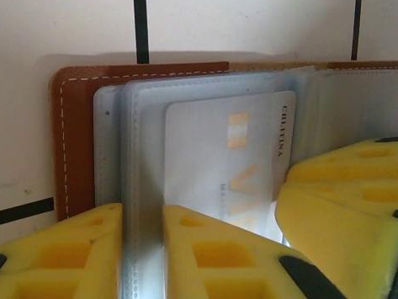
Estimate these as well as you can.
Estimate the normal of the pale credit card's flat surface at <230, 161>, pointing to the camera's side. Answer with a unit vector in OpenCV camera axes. [0.63, 0.26, -0.73]
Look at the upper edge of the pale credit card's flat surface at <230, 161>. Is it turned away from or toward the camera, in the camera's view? toward
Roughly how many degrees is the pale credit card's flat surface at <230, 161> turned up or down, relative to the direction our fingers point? 17° up
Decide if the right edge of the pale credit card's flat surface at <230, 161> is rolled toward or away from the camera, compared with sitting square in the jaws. away
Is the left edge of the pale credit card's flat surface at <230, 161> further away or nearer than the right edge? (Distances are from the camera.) nearer
